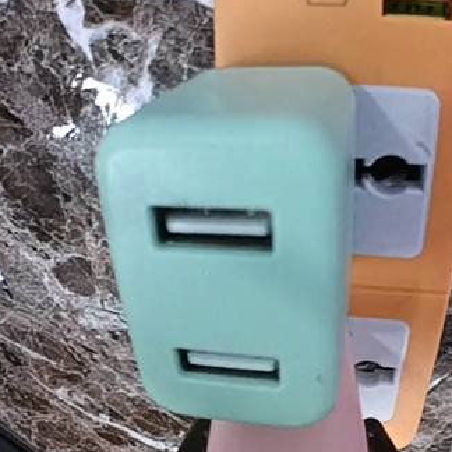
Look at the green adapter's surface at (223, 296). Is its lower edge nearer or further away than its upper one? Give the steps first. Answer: Normal (right, down, forward): [-0.23, 0.42, -0.88]
Result: further away
